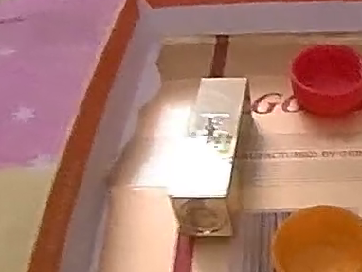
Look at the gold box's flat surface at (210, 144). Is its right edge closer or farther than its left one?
Closer.

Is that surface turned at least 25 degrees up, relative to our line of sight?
Yes.

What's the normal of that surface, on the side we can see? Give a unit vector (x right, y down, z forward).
(-0.18, -0.75, -0.64)

